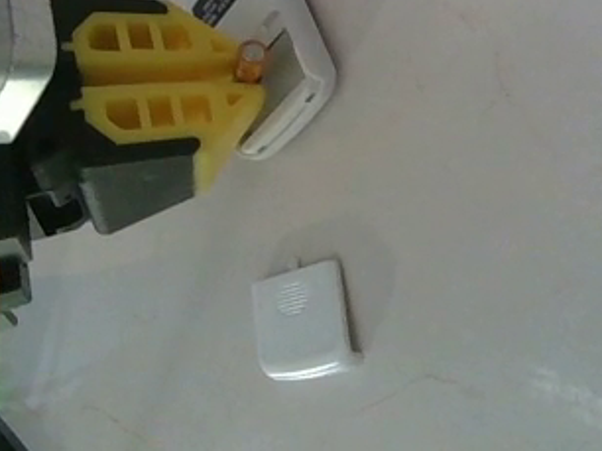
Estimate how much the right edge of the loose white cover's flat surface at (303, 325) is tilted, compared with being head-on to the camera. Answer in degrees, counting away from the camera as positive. -48
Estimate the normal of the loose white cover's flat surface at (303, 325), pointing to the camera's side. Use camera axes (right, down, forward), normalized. [-0.74, 0.01, -0.67]
